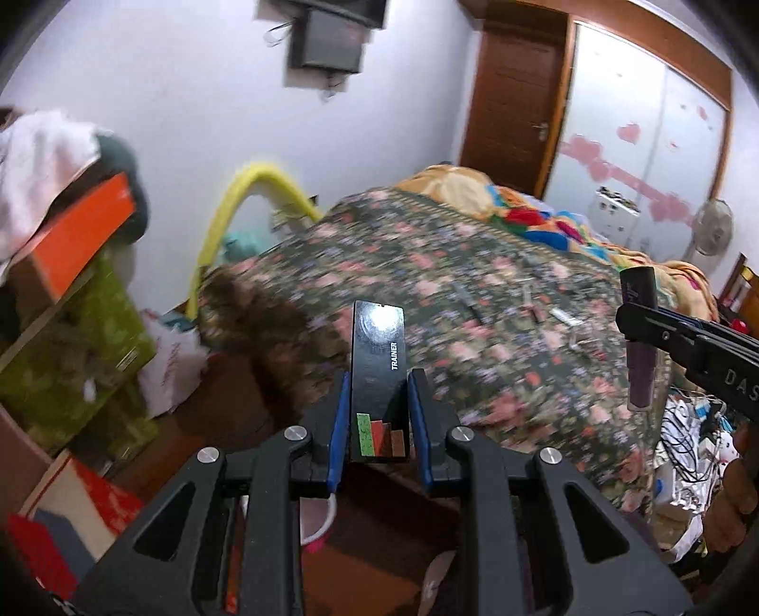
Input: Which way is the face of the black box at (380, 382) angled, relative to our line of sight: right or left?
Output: Right.
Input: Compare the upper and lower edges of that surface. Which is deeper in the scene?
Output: The upper edge.
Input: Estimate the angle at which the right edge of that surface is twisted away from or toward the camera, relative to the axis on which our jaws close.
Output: 7 degrees away from the camera.
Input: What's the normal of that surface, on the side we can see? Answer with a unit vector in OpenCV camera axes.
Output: (0.14, -0.56, -0.82)
